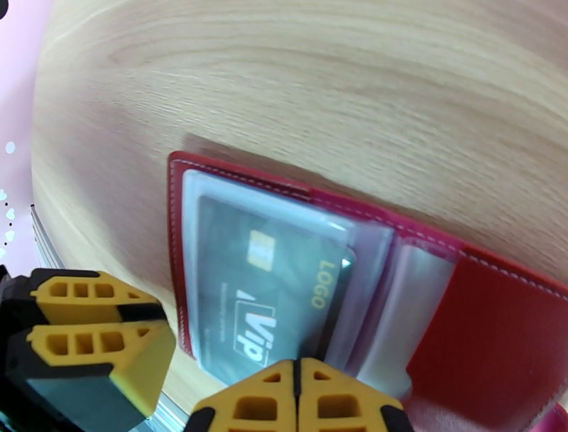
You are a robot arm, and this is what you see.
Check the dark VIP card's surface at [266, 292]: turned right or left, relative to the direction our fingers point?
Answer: Left
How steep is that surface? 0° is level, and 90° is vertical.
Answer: 1°
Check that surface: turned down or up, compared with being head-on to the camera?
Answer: Down
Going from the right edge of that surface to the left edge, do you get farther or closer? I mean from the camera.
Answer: Farther
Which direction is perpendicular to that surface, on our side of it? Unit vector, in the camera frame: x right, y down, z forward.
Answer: (-0.52, 0.22, -0.83)
